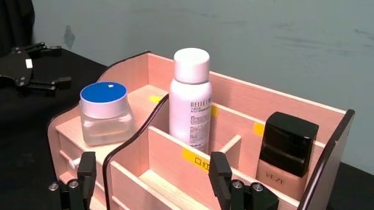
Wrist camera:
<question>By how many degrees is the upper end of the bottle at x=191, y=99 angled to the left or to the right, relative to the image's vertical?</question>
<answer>right by 3°</answer>
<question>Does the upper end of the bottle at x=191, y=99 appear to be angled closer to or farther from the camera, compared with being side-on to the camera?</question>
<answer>closer</answer>
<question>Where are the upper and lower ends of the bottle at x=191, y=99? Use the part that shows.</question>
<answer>x=193, y=48 and x=188, y=151</answer>
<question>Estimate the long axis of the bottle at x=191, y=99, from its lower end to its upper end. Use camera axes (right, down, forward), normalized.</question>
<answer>[0.05, -0.91, -0.42]</answer>
